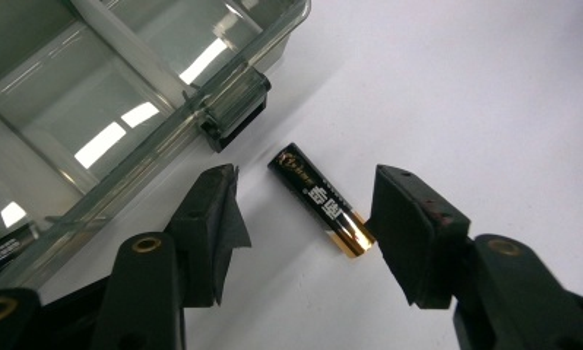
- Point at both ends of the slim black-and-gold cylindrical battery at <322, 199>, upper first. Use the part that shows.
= <280, 152> and <366, 250>
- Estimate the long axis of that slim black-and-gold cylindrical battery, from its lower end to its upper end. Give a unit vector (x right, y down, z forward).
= [-0.65, -0.75, -0.07]
